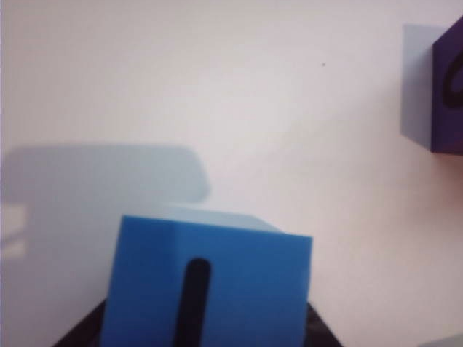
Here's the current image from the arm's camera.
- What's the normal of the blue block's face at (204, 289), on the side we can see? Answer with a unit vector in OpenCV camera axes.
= [0.05, -0.18, -0.98]
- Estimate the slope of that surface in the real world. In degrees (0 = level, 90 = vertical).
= 5 degrees
